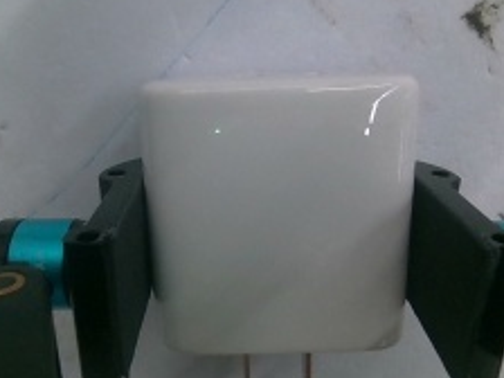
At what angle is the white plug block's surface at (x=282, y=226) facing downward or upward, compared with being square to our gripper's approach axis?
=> Upward by 2°.
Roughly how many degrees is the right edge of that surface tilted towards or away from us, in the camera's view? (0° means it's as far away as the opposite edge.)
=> Away from us by 4°.
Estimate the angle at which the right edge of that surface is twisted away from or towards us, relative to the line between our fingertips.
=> Towards us by 2°.
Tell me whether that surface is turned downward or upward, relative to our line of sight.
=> Downward.
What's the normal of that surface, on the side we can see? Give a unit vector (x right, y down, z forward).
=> [0.01, 0.26, -0.97]
